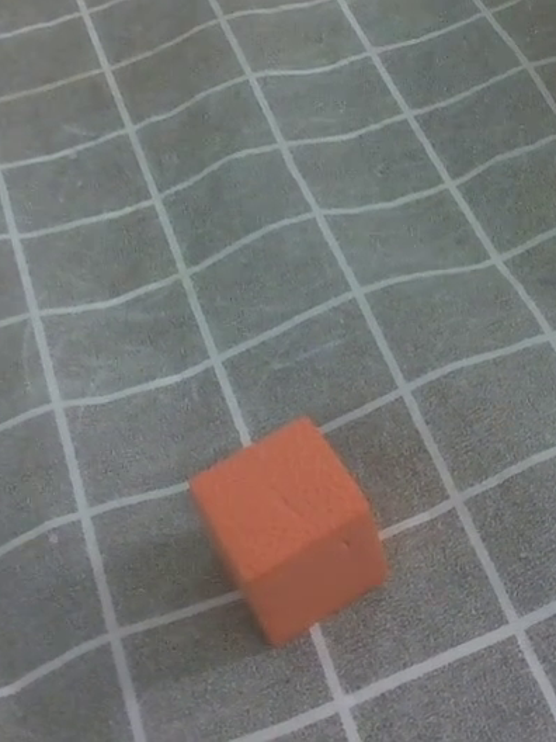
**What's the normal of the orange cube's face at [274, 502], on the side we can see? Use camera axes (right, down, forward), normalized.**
[-0.14, -0.61, -0.78]

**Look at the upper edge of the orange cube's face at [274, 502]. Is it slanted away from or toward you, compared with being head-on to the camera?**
Away from me

